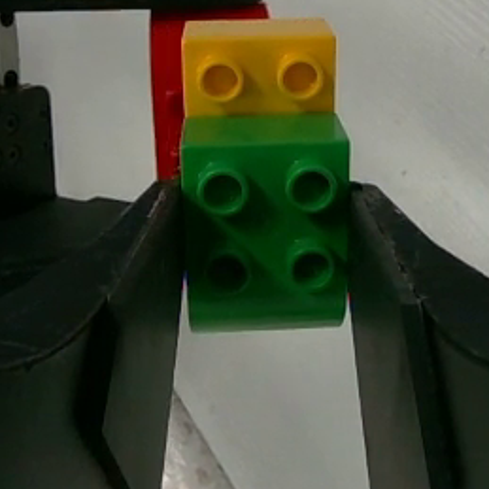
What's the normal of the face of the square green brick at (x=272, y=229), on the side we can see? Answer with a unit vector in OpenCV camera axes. [0.01, 0.40, -0.91]
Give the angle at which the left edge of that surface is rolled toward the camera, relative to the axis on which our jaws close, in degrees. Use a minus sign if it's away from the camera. 3
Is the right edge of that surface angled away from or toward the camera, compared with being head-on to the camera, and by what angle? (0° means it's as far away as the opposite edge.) 3° away from the camera
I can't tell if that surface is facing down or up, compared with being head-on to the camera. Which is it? down
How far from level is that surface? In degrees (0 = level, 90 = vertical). 43°
